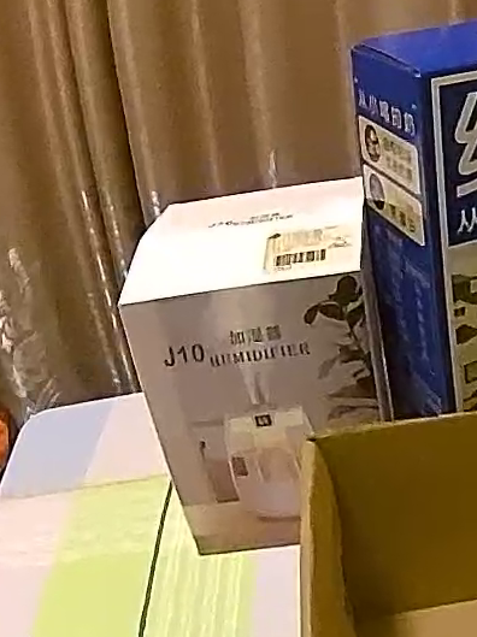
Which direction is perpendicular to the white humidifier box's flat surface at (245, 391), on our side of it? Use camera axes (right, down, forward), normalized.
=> x=-0.14, y=0.49, z=-0.86
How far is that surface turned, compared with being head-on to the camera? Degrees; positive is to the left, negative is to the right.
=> 8
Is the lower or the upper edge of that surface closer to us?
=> Upper
